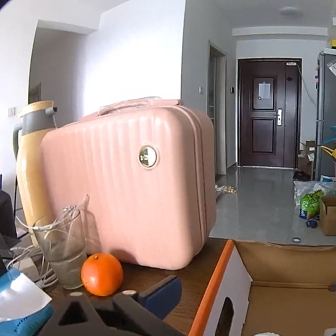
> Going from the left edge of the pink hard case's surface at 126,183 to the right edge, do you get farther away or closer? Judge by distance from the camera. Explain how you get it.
Normal (right, down, forward): x=-0.44, y=0.22, z=-0.87
Result: Closer.
